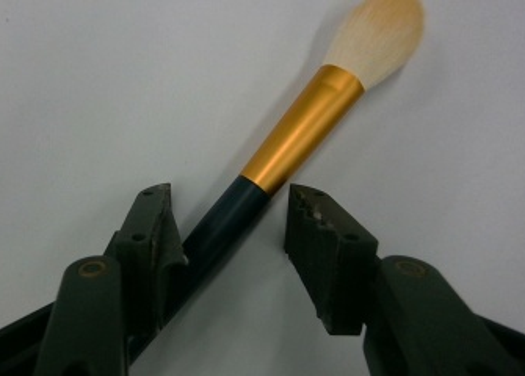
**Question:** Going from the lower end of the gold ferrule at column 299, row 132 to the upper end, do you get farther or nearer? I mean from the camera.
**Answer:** farther

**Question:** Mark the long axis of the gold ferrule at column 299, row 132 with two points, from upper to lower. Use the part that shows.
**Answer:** column 350, row 73 and column 254, row 185

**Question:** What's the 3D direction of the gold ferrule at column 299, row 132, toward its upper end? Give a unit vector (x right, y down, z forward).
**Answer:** x=0.63, y=-0.76, z=0.16

